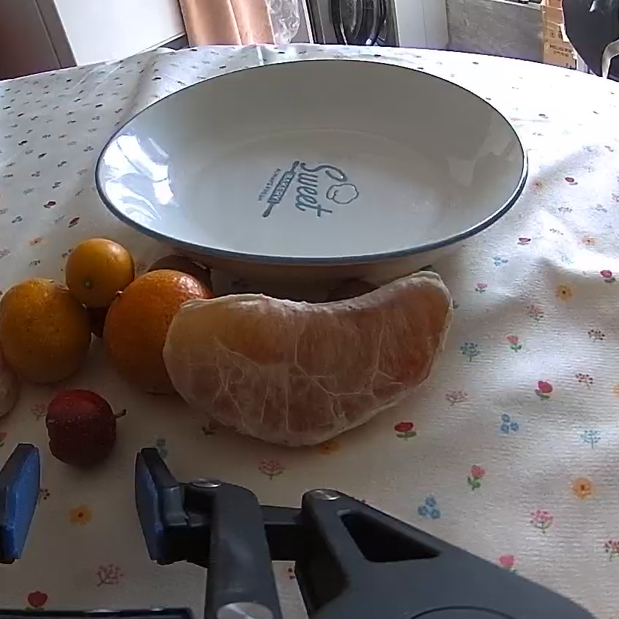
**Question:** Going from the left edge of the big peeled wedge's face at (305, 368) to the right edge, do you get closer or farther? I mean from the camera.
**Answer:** Farther

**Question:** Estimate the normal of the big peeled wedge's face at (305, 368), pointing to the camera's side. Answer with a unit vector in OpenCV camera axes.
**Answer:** x=0.27, y=0.03, z=-0.96

